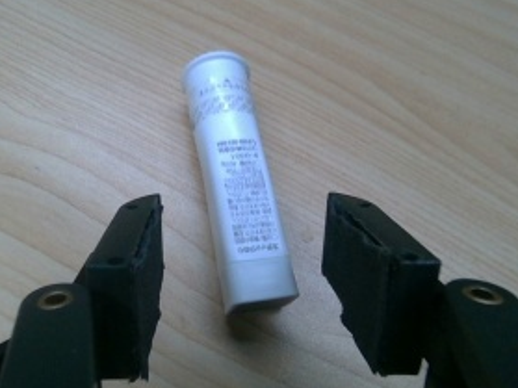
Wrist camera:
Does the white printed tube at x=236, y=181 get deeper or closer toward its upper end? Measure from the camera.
deeper
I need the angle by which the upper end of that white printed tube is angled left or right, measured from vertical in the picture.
10° left
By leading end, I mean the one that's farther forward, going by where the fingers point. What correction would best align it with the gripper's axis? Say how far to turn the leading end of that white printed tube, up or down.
turn it 49° down
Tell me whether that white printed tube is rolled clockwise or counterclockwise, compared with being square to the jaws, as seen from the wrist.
counterclockwise
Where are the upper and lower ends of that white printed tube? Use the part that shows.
x=213, y=52 and x=260, y=308
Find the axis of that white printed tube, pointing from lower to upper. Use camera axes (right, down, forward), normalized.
x=-0.18, y=-0.91, z=0.38
